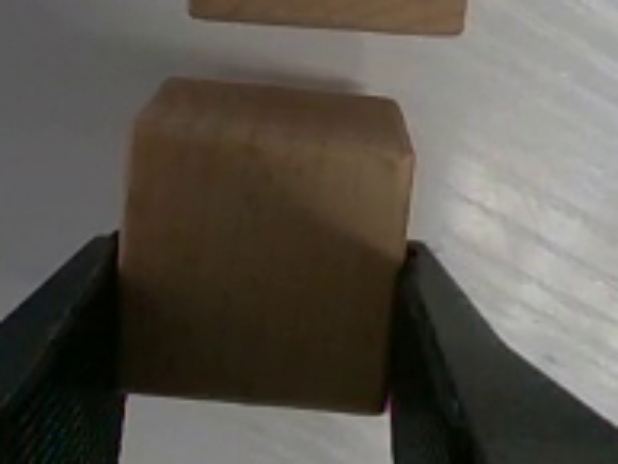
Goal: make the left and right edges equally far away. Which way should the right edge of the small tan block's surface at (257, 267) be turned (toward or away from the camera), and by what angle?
turn it away from the camera by 3°

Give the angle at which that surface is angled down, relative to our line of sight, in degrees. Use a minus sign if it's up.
17

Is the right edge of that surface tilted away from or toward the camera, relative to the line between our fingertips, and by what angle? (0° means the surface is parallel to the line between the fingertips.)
0°

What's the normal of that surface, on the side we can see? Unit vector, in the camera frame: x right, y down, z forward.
(-0.01, 0.26, -0.97)

